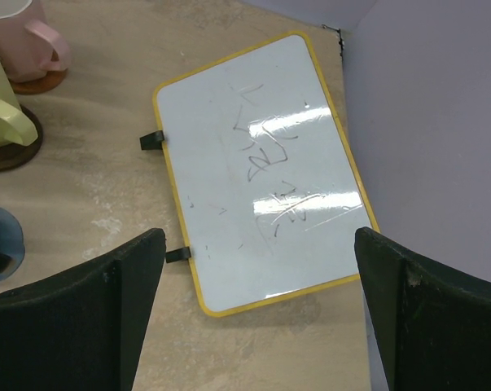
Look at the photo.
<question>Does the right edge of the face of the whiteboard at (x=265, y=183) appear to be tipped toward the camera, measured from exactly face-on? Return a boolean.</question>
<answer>true</answer>
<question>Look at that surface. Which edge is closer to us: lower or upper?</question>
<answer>lower</answer>
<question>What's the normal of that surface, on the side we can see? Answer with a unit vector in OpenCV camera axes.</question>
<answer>x=-0.27, y=-0.16, z=-0.95</answer>
